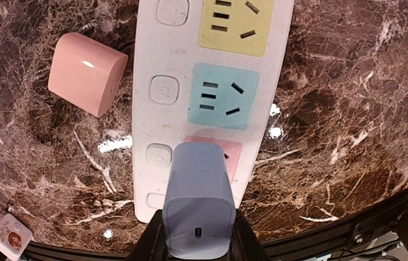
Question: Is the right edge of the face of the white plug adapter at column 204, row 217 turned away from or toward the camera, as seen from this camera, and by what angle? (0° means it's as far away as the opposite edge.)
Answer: 1 deg away from the camera

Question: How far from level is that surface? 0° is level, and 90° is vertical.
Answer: 7 deg

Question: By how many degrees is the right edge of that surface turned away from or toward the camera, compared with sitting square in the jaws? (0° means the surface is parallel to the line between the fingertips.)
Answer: 0 deg

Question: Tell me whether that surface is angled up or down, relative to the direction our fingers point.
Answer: Up

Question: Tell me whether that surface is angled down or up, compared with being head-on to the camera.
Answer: Down

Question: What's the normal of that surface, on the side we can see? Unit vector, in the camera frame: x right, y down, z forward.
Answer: (0.01, 0.36, -0.93)

